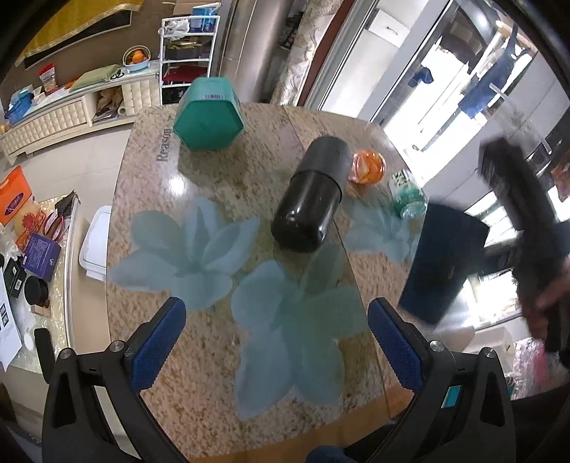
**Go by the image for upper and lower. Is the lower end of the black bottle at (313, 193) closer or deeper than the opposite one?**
closer

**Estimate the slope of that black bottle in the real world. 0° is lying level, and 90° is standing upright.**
9°

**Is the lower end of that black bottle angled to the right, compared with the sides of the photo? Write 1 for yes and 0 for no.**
0

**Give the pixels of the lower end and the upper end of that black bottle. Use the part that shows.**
(287, 249) and (338, 138)

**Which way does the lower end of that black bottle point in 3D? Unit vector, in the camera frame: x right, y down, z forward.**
x=-0.41, y=0.82, z=-0.40

